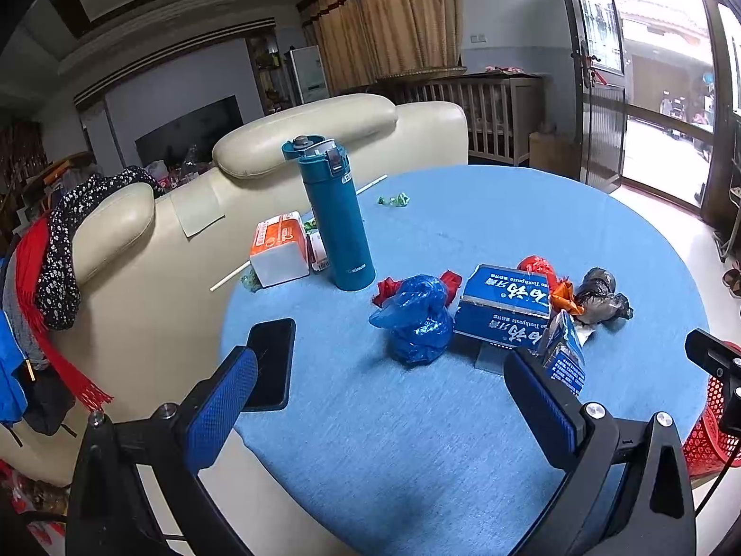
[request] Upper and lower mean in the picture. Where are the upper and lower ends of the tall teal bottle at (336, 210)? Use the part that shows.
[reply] (316, 131) and (357, 290)
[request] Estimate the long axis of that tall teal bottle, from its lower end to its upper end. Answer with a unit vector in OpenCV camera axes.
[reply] (-0.17, -0.77, -0.62)
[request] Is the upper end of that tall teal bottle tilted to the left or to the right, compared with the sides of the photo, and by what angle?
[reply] Left by 14°.
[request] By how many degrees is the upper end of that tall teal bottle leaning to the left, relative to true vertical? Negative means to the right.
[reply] 0
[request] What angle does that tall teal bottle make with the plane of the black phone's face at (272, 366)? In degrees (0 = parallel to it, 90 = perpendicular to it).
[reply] 89°.
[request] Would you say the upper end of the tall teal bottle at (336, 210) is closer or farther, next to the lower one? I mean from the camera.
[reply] Closer.
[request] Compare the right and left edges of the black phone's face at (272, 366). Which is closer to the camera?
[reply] Right.
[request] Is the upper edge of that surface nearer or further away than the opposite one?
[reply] Further away.
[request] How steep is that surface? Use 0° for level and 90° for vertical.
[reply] 1°.
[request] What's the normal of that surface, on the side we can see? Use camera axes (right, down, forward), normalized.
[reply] (-0.17, -0.78, -0.61)
